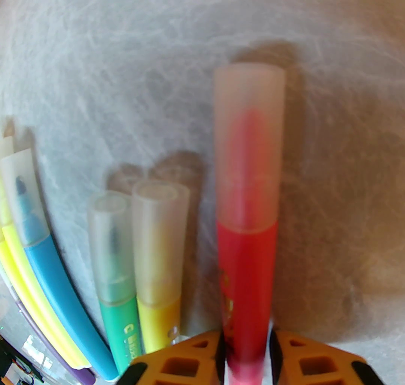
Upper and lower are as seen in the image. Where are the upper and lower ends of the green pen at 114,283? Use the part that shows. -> 109,190 and 133,373
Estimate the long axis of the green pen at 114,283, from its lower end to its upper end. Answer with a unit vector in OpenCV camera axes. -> [0.13, -0.94, -0.31]
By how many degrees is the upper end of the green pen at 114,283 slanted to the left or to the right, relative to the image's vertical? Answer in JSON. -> {"direction": "left", "degrees": 8}
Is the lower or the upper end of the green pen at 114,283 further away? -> the lower end
